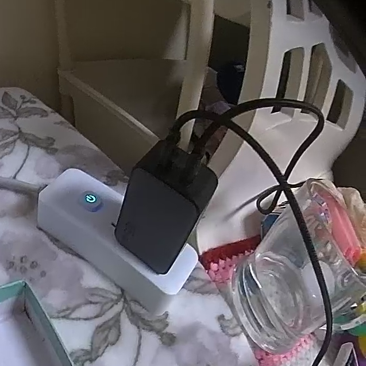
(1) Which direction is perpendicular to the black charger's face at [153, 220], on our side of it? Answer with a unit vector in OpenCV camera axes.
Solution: (-0.38, 0.49, -0.78)
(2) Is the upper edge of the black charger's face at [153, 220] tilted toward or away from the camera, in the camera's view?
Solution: toward
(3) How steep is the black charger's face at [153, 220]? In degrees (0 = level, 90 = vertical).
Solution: 86°
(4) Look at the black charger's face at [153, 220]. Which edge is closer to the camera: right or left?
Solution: right
